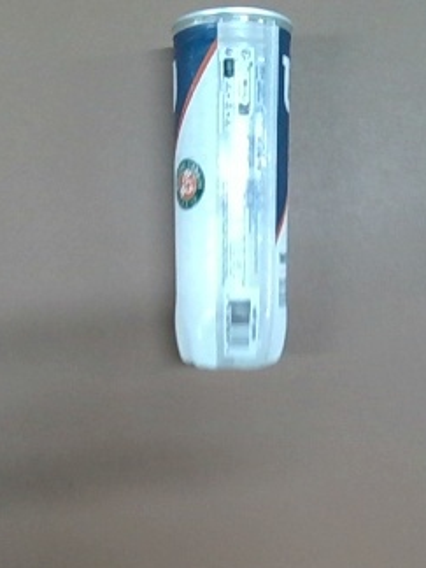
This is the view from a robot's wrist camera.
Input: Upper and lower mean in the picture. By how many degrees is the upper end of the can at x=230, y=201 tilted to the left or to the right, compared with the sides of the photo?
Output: To the right by 1°.
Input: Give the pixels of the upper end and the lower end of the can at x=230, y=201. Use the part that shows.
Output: x=233, y=7 and x=227, y=369
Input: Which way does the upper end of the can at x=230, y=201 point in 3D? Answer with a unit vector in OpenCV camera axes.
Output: (0.01, -0.99, -0.11)
